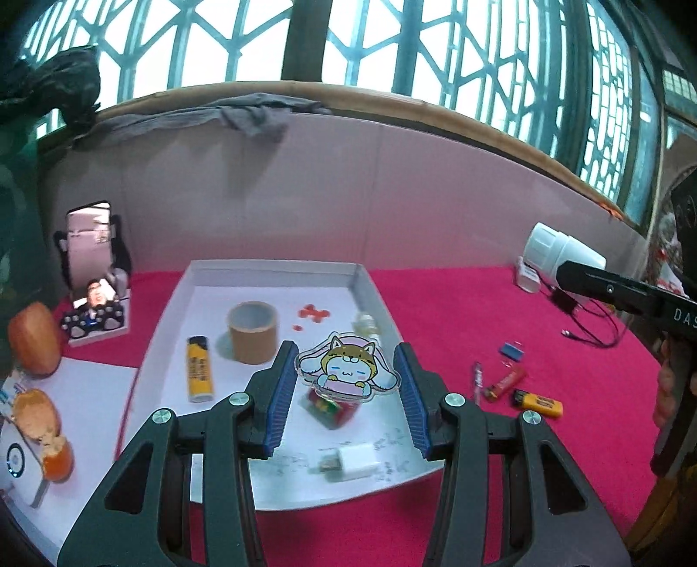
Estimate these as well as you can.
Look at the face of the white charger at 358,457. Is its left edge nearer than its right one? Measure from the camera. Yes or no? Yes.
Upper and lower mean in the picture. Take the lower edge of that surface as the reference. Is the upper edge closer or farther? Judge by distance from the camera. Farther.
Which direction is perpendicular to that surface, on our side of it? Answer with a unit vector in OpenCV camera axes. x=0.14, y=-0.83, z=-0.54
